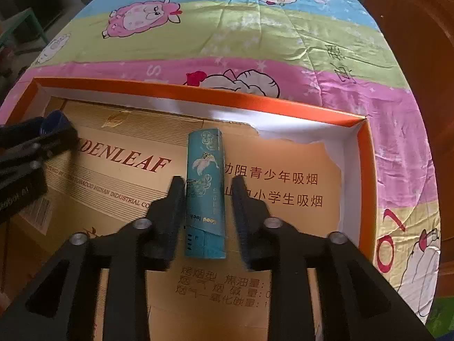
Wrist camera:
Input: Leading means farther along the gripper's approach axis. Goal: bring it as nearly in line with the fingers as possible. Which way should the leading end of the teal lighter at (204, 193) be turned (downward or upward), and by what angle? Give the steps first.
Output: Ends: upper (204, 128); lower (205, 258)
Axis, lower to upper (right, down, forward): (-0.06, -0.91, 0.41)
Fingers: (-0.08, -0.44, 0.89)
Result: Turn it down by 39 degrees.
